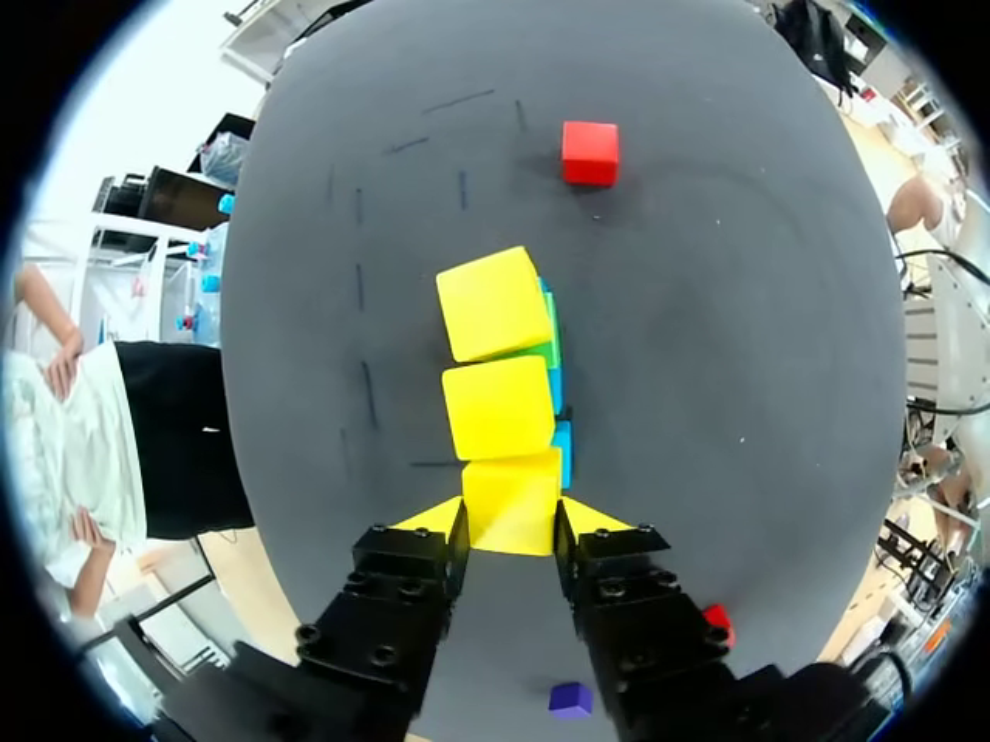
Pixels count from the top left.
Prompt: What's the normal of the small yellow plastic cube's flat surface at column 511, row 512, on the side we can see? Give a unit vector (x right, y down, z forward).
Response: x=-0.23, y=0.02, z=-0.97

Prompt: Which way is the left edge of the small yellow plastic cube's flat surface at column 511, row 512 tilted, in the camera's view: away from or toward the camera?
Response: away from the camera

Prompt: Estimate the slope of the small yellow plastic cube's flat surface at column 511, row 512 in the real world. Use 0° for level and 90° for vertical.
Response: 2 deg

